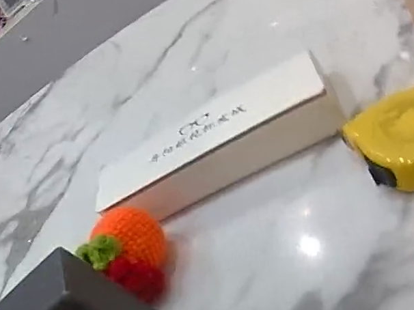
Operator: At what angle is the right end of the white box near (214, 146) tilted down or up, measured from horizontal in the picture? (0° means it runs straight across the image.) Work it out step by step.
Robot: Ends: right (331, 88); left (98, 211)
Result: 28 degrees up
